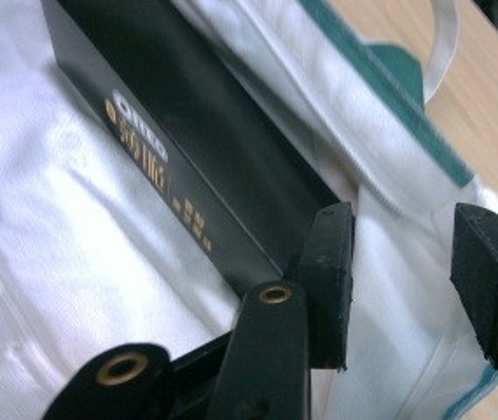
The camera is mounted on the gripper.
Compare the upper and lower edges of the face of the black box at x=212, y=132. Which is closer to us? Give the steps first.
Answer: Normal (right, down, forward): (0.09, -0.42, -0.90)
Result: lower
